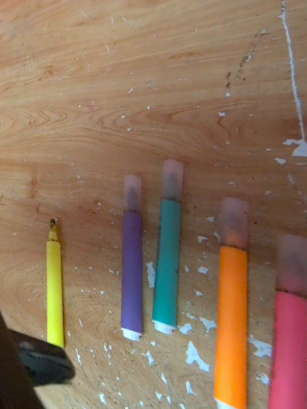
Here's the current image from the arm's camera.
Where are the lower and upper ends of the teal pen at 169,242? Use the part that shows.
164,333 and 174,159
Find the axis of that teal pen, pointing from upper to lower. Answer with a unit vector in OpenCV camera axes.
(-0.12, 0.96, -0.27)
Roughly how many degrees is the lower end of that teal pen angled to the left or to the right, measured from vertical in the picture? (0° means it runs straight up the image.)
left by 3 degrees
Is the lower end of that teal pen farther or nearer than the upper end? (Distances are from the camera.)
nearer
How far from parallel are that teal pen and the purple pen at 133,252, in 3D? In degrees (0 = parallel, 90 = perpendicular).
5 degrees
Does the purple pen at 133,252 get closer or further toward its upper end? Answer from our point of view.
further
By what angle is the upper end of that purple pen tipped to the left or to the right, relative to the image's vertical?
0 degrees
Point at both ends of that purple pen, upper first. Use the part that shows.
133,175 and 132,340
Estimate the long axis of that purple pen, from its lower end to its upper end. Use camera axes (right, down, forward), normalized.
(0.03, -0.96, 0.29)
